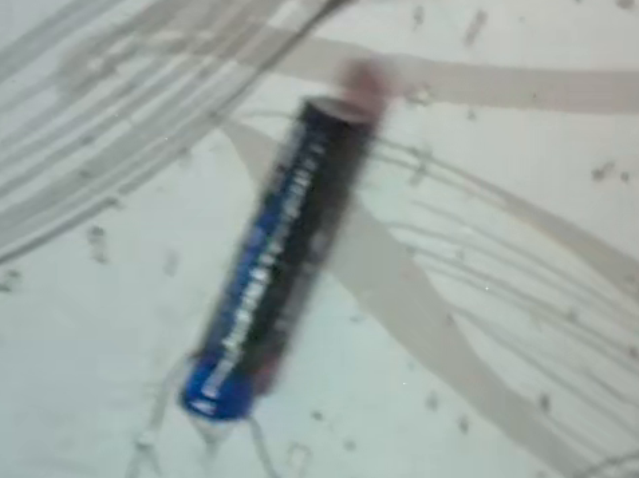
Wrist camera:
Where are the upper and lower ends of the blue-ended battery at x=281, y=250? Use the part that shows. x=343, y=102 and x=210, y=419
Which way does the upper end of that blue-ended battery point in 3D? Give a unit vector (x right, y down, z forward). x=0.31, y=-0.89, z=-0.32
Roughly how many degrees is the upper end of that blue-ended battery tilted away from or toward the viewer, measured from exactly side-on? toward the viewer by 20 degrees
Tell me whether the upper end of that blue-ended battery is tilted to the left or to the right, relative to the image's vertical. to the right
